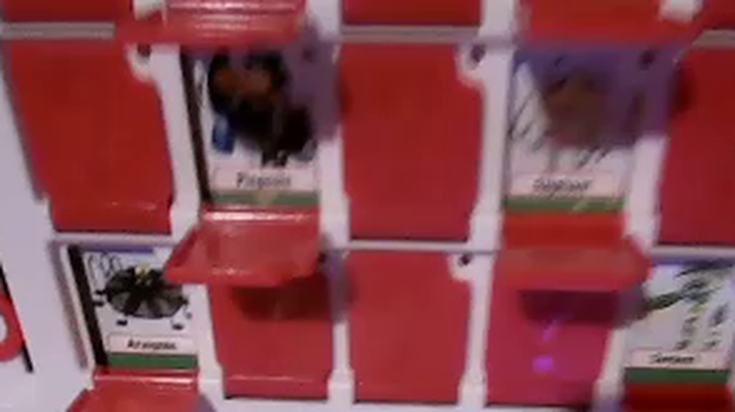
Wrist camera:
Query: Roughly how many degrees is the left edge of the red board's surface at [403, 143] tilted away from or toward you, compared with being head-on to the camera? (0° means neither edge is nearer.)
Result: 2° away from me
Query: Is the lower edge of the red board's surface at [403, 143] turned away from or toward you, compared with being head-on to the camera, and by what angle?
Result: 15° away from me
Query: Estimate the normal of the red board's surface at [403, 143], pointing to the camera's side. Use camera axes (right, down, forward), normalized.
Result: [-0.07, 0.32, -0.94]
